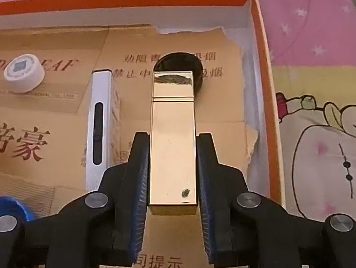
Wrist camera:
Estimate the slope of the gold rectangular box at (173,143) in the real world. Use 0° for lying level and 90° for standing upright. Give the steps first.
Ends: lower (173,214); upper (173,71)
Axis, upper to lower (right, down, forward): (0.01, 0.89, -0.46)
Up: (-0.07, -0.50, -0.86)
Result: 3°

